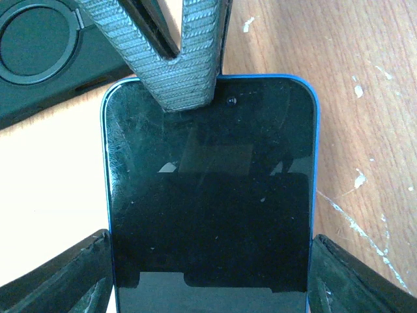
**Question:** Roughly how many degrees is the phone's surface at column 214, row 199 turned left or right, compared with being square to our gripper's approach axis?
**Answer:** 0 degrees

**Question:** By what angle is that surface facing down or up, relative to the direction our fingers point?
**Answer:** 21 degrees up

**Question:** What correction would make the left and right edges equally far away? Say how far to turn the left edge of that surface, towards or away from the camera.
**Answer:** 0 degrees

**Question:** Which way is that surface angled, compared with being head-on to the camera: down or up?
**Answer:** down

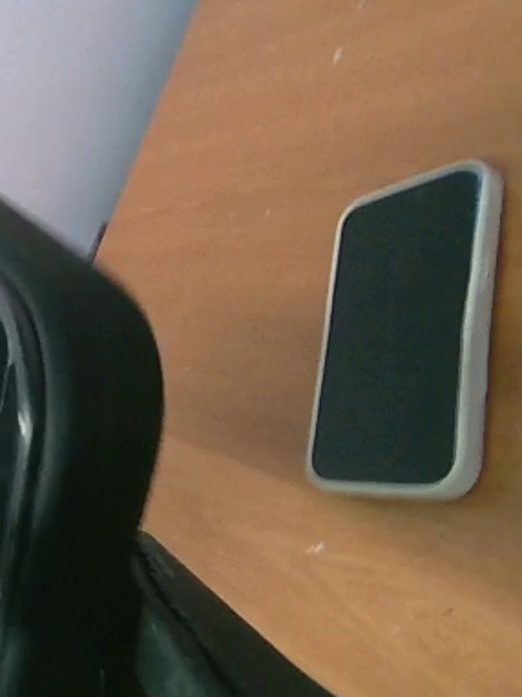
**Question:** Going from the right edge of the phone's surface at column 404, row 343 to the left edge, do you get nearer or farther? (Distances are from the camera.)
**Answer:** farther

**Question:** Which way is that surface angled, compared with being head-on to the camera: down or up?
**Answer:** up

